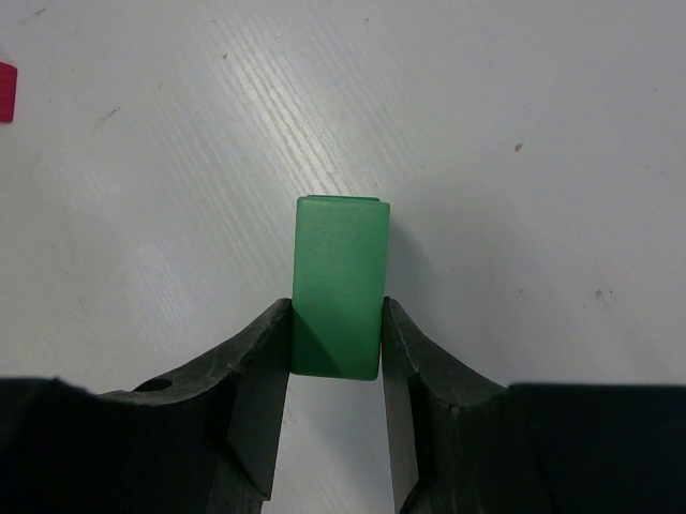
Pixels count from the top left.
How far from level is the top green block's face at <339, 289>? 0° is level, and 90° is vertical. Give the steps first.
Normal (right, down, forward): x=-0.06, y=0.07, z=-1.00
Up: x=-0.09, y=0.07, z=-0.99
Result: 2°.

